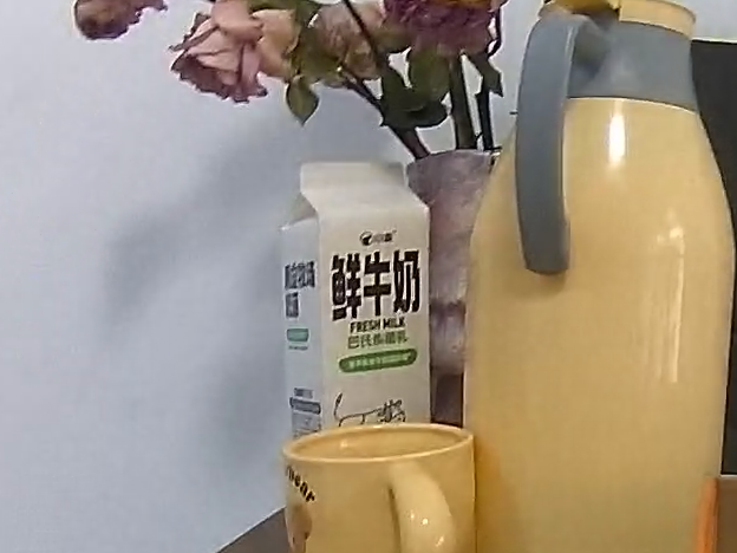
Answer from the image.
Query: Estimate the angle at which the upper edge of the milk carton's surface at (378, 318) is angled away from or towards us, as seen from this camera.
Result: 0°.
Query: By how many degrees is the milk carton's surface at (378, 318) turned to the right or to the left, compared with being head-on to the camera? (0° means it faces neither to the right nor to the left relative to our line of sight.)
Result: 23° right.
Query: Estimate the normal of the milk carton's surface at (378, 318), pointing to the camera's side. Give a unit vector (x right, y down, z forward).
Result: (0.39, -0.04, -0.92)
